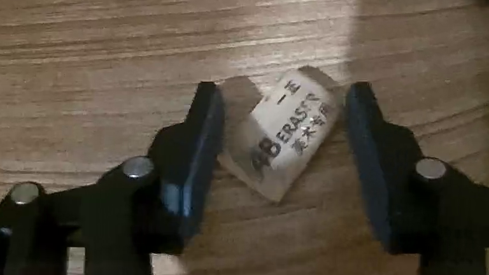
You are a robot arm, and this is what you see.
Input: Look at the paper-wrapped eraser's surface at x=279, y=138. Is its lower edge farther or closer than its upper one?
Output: closer
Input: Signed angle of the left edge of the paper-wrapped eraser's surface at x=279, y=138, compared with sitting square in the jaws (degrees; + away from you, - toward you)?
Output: -2
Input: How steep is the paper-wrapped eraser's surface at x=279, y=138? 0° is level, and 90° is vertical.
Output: 6°
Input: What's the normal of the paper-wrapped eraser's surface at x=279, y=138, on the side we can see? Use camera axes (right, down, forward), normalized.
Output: [-0.04, -0.22, -0.98]
